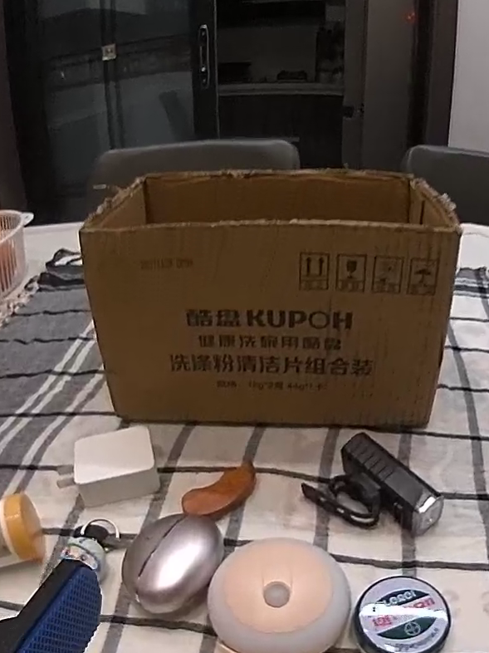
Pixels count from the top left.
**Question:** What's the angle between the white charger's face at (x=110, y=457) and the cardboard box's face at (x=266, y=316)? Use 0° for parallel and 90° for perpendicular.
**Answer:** 89 degrees.

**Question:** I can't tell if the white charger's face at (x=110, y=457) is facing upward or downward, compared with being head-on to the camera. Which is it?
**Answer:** Up.

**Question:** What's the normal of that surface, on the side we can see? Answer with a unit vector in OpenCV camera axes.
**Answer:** [-0.06, -0.86, -0.51]

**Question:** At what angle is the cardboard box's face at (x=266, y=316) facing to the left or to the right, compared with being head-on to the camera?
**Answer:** 6 degrees left.

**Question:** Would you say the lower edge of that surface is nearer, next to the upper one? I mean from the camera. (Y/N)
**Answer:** N

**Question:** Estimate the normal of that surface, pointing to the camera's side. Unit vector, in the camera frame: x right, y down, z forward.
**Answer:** [-0.13, 0.50, -0.86]

